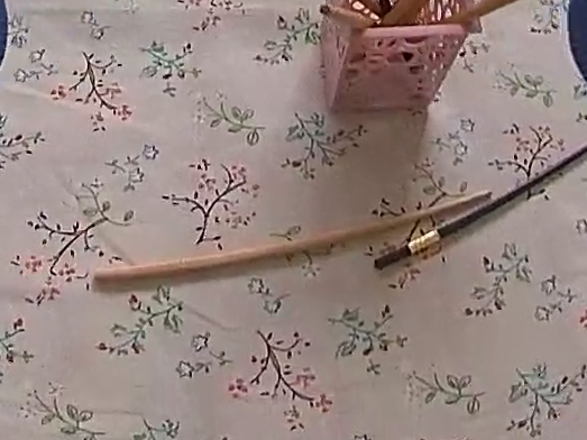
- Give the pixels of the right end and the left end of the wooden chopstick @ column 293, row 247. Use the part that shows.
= column 491, row 192 and column 91, row 276
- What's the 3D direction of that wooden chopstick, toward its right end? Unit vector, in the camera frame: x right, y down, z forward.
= [0.96, -0.21, 0.18]
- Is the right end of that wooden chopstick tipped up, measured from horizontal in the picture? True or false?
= true
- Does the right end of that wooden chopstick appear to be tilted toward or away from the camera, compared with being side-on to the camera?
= away
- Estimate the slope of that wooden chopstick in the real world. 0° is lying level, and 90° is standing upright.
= 1°
